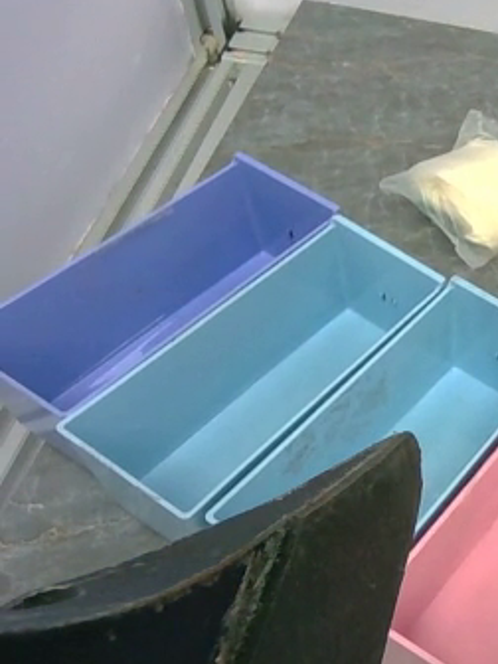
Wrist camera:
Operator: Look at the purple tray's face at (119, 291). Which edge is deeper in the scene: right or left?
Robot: right
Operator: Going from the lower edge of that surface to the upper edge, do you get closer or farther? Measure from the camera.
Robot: closer
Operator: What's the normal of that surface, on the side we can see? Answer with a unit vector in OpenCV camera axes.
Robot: [0.68, 0.44, -0.59]
